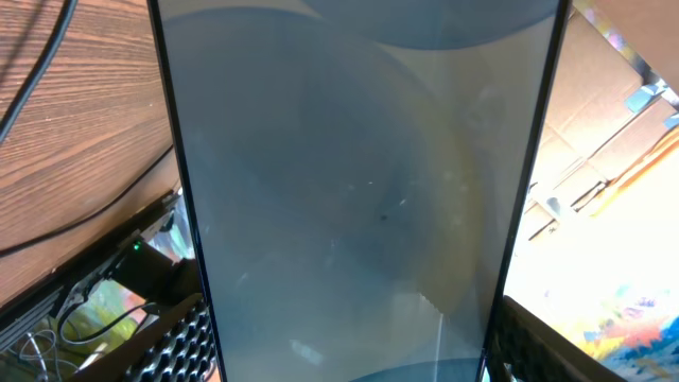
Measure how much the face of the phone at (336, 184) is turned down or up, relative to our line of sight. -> 20 degrees down
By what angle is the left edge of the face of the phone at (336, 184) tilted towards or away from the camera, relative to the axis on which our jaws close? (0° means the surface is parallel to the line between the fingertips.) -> 2 degrees away
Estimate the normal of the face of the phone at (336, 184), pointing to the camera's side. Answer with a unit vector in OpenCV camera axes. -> (-0.03, 0.35, -0.94)
